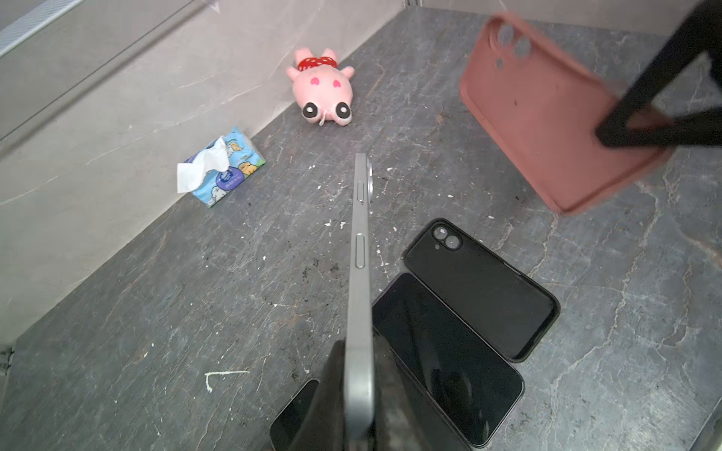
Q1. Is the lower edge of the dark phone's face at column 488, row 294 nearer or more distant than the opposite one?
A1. nearer

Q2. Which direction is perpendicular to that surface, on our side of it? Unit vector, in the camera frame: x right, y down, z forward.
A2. x=-0.30, y=-0.49, z=-0.82

